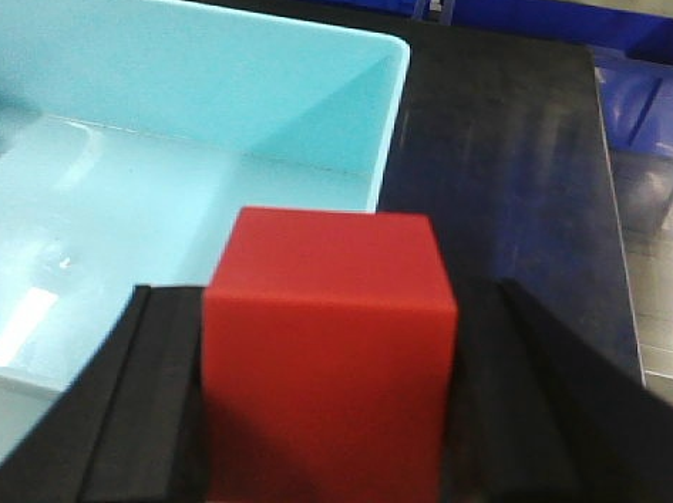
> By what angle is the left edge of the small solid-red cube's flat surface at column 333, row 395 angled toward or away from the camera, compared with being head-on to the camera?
6° toward
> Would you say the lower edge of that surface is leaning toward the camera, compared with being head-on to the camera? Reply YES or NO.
NO
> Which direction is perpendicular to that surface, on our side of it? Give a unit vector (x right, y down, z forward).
(0.08, 0.53, -0.85)
